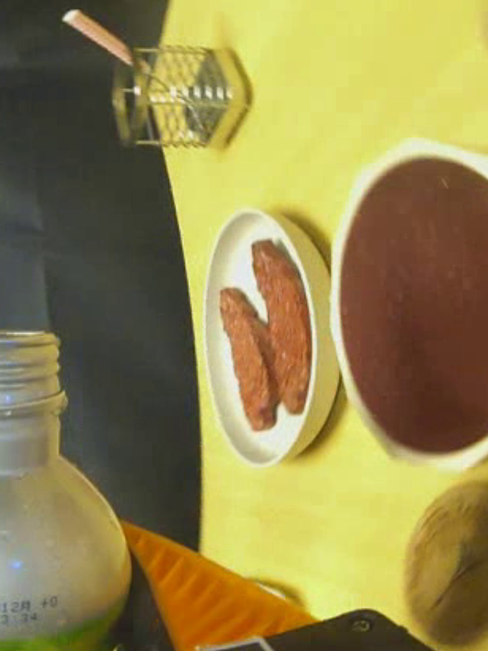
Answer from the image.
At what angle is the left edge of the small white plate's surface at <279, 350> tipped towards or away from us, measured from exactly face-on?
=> Away from us by 62 degrees.
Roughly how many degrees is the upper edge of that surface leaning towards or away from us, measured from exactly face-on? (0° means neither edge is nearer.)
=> Towards us by 2 degrees.
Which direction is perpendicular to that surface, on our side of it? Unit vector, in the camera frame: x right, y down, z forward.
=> x=-0.92, y=0.01, z=-0.40
